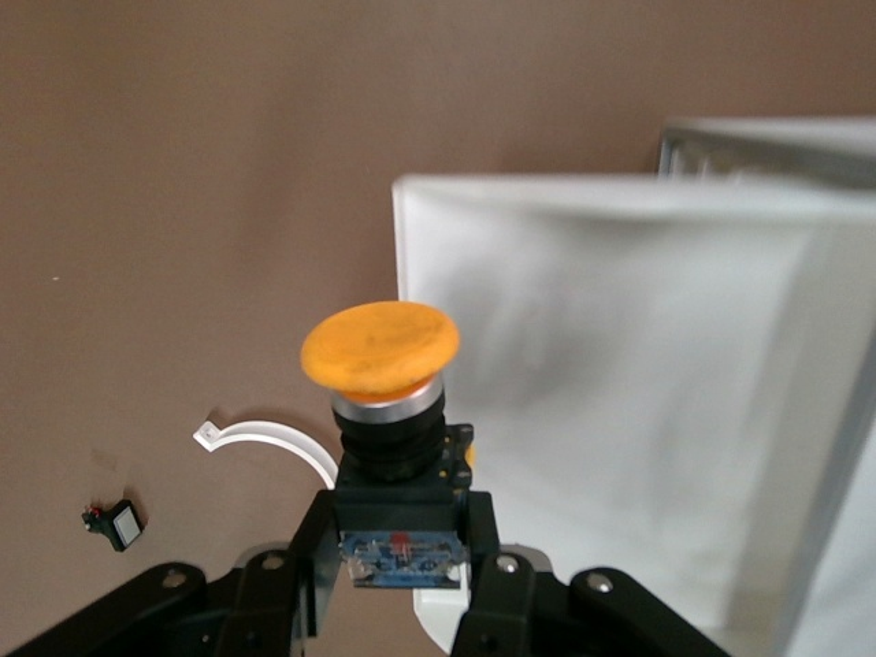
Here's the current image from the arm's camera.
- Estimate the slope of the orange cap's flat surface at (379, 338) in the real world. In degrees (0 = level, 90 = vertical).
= 84 degrees.
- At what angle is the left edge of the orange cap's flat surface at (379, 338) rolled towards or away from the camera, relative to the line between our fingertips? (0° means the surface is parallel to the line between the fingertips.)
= 2 degrees away from the camera.
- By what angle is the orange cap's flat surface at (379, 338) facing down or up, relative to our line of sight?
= 58 degrees up.
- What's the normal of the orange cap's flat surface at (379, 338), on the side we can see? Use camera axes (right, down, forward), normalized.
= (-0.04, -0.86, -0.51)
